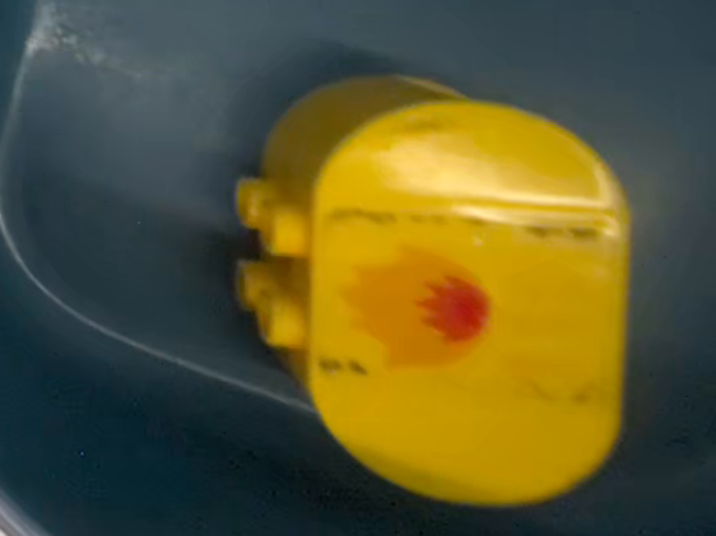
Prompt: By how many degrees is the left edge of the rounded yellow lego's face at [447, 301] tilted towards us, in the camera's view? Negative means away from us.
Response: 19

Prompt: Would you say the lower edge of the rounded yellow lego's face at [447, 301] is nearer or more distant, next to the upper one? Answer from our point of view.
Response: more distant

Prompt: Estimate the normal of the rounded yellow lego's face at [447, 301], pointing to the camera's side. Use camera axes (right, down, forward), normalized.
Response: x=0.26, y=0.28, z=-0.92

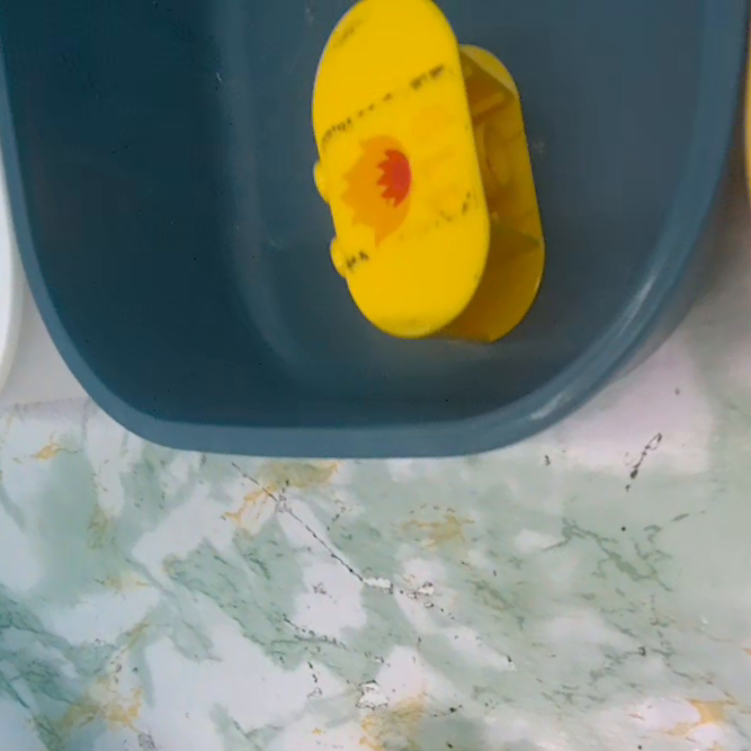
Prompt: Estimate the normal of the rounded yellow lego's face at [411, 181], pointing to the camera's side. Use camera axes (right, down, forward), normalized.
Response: x=-0.58, y=-0.01, z=-0.82

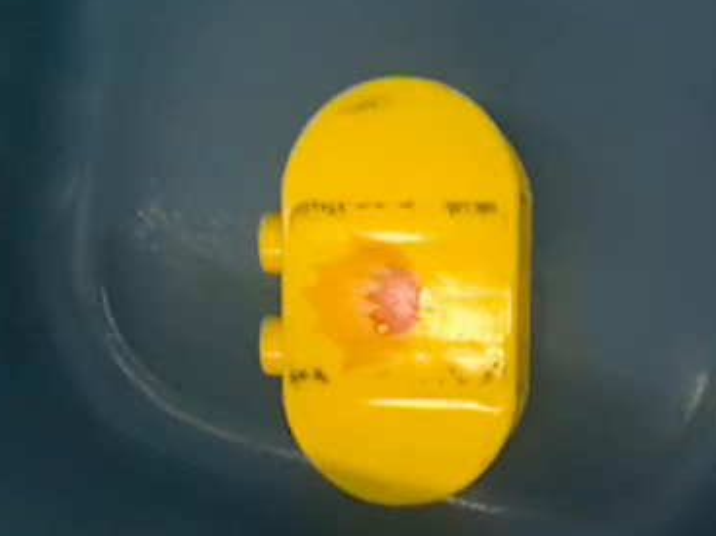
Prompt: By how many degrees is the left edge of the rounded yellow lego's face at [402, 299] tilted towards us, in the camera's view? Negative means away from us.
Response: -9

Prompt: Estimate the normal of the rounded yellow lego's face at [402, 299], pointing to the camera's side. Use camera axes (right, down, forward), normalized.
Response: x=-0.20, y=-0.02, z=-0.98

